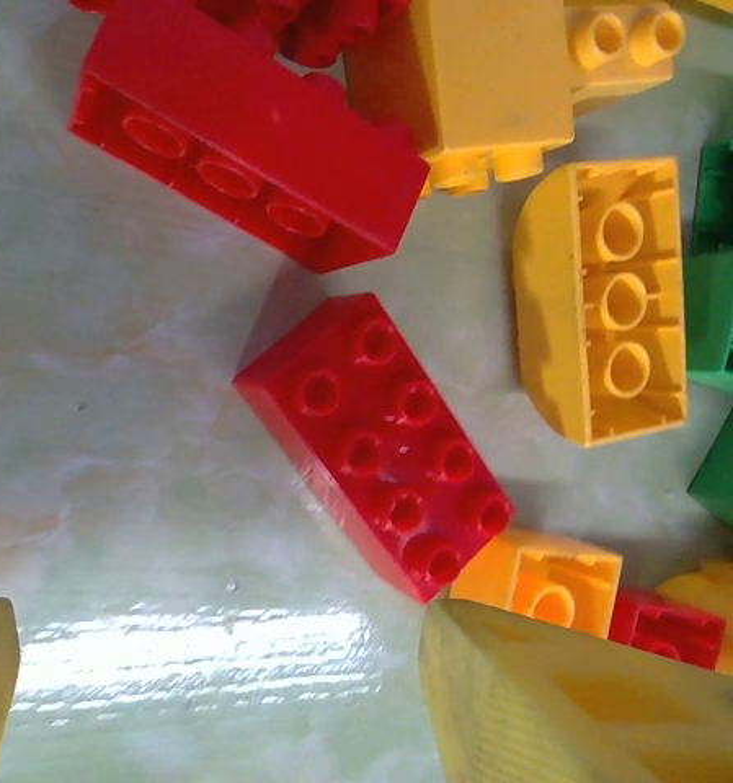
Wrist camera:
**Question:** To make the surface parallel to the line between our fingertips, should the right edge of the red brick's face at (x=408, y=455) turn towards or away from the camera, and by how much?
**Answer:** Turn it 16° towards the camera.

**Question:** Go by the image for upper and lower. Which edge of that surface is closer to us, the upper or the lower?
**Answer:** Upper.

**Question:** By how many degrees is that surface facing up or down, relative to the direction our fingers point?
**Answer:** 24° up.

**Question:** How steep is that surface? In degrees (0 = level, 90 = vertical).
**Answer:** 2°.

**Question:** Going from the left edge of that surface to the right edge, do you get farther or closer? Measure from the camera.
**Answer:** Farther.

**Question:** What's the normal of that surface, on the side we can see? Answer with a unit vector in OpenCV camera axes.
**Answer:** (0.48, 0.09, -0.87)

